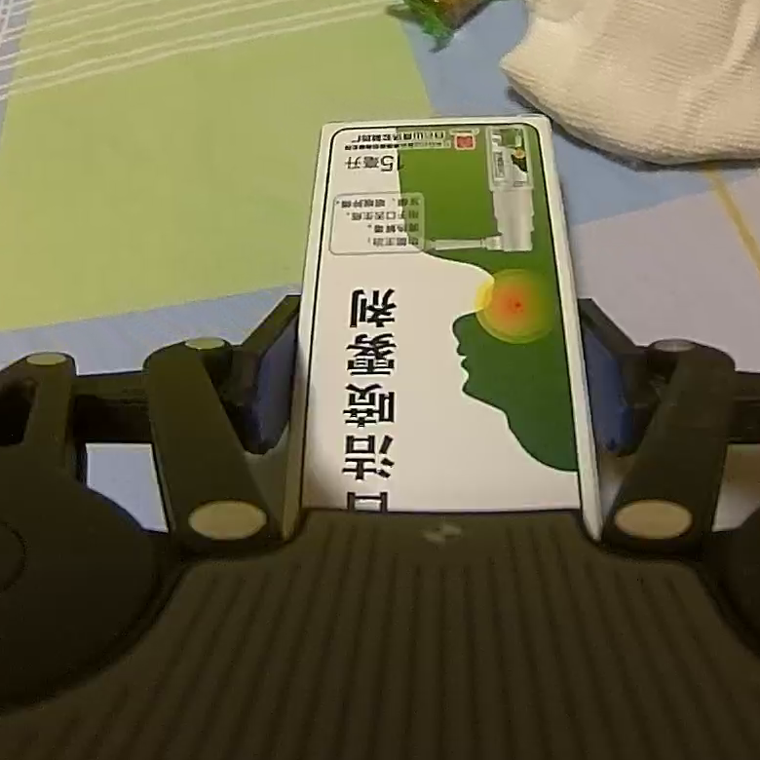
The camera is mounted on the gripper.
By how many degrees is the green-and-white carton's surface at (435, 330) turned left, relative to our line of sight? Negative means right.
3
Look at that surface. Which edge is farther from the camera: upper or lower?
upper
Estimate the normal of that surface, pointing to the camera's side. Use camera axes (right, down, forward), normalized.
x=-0.11, y=-0.39, z=-0.91
